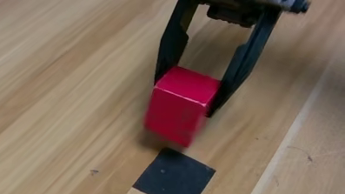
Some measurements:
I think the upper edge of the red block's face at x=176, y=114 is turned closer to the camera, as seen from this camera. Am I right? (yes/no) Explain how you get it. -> Normal (right, down, forward): [-0.37, 0.42, -0.83]
Result: yes
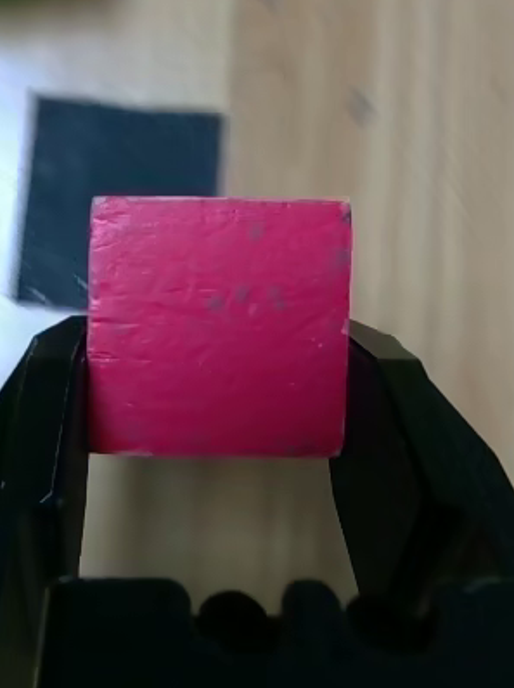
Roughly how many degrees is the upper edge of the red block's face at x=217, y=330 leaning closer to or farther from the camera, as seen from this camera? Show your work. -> Normal (right, down, forward): [0.14, 0.11, -0.98]
Result: closer by 5°
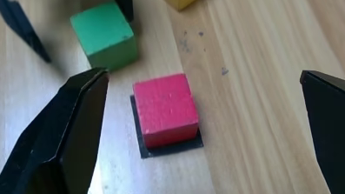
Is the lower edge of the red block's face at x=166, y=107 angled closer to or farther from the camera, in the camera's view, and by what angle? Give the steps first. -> Normal (right, down, forward): [0.01, -0.37, -0.93]
Result: closer by 20°
